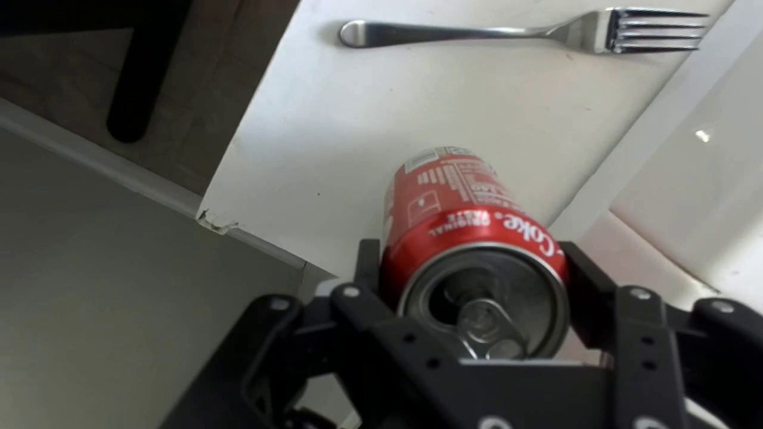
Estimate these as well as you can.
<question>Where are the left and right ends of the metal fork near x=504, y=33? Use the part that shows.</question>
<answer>x=338, y=34 and x=704, y=32</answer>
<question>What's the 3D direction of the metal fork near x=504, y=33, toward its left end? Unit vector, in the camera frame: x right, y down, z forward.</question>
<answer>[-1.00, 0.01, -0.01]</answer>
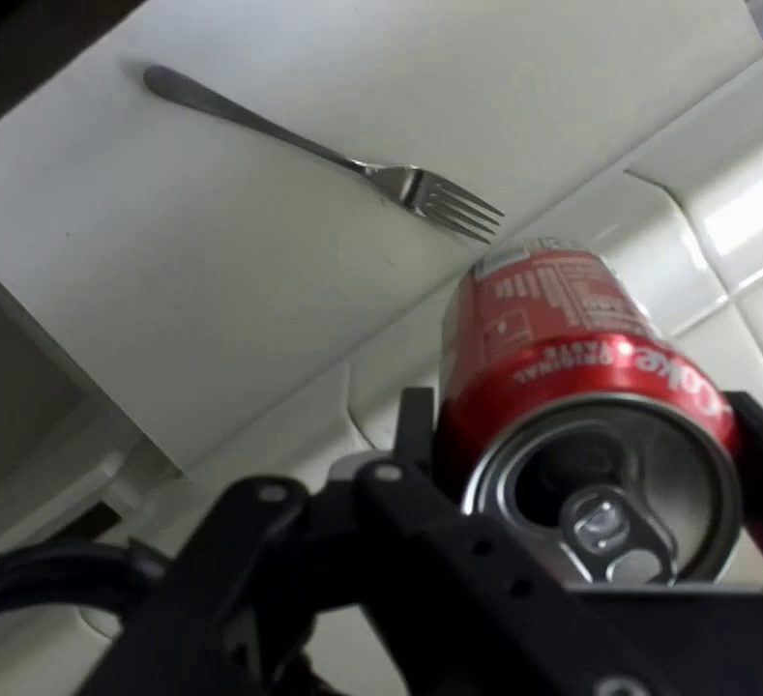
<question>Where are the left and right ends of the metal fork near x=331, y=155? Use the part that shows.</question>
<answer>x=143, y=73 and x=497, y=226</answer>
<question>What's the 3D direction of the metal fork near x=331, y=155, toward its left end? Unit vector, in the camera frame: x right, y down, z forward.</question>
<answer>[-0.93, -0.36, -0.10]</answer>
